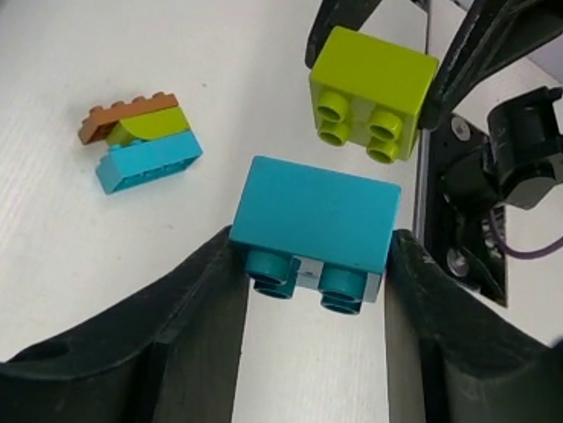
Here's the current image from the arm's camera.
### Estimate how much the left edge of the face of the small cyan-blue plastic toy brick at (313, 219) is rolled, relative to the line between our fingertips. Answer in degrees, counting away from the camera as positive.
4

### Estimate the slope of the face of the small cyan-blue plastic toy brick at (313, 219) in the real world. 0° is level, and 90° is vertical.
41 deg

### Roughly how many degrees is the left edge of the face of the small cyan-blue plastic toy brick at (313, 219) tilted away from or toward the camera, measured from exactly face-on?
6 deg away

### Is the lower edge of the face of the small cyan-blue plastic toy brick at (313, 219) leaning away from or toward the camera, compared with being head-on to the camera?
toward

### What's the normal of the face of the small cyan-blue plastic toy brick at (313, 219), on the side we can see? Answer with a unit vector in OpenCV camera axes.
[-0.15, -0.27, -0.95]

